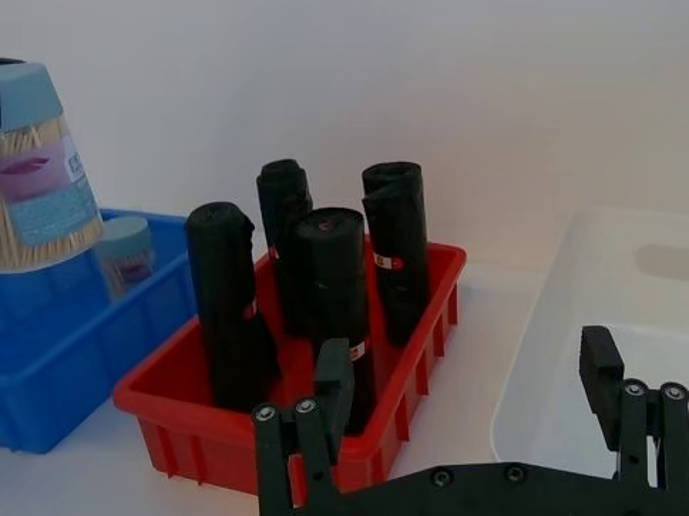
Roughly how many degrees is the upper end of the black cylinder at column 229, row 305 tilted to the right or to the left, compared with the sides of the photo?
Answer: Left by 13°
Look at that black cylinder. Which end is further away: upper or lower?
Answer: Lower
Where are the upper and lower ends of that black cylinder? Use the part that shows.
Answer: column 206, row 204 and column 253, row 410
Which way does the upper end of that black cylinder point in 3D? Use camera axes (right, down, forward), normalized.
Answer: [-0.10, -0.83, -0.55]
